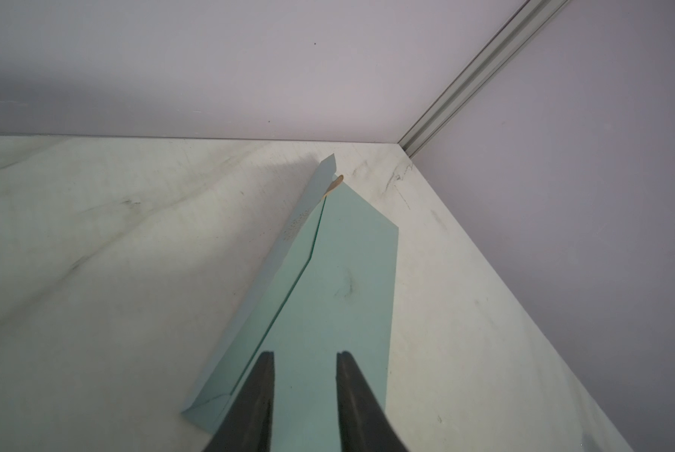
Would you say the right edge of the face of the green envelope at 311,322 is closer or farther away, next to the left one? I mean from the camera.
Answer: farther away
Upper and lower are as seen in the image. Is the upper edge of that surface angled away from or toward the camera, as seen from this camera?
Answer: away
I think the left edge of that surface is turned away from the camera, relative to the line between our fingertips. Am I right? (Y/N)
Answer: N
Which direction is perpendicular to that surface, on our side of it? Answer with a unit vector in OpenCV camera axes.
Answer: [0.57, -0.54, -0.62]
